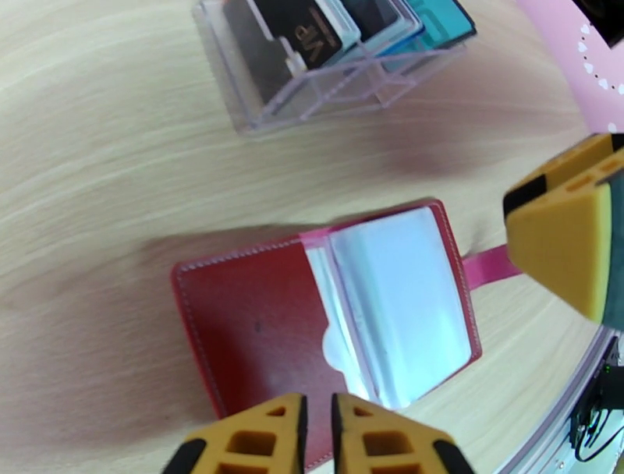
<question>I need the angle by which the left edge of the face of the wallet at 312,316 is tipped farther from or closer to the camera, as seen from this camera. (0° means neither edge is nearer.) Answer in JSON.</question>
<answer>{"direction": "closer", "degrees": 22}</answer>
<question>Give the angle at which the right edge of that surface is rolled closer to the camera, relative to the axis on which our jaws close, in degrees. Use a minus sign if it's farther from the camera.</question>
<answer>-21</answer>
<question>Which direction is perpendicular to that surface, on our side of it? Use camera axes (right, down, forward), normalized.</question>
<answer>[0.37, -0.18, -0.91]</answer>
